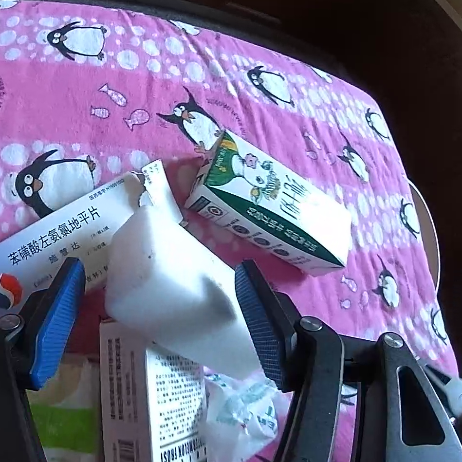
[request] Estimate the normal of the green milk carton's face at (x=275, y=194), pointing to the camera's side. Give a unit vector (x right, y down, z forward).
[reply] [0.48, -0.29, -0.83]
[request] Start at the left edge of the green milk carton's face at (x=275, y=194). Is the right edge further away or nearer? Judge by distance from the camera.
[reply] further away
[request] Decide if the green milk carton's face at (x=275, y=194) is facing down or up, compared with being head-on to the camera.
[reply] up
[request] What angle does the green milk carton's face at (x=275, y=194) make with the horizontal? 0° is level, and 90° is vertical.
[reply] 2°
